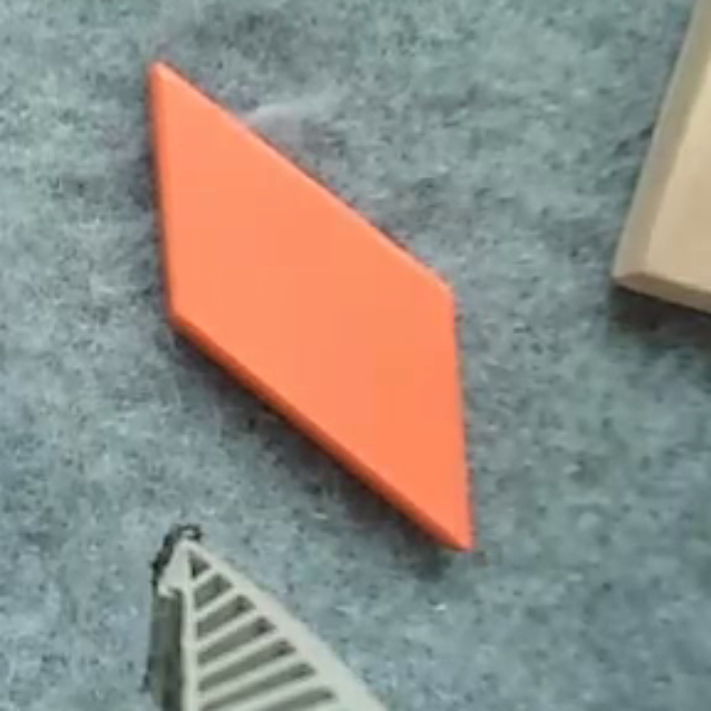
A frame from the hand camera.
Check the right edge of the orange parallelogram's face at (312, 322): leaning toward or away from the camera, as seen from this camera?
Away

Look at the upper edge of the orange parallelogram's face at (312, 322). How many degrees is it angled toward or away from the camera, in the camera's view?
Away by 6 degrees

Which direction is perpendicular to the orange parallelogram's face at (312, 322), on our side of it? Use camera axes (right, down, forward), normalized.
(0.23, -0.07, -0.97)

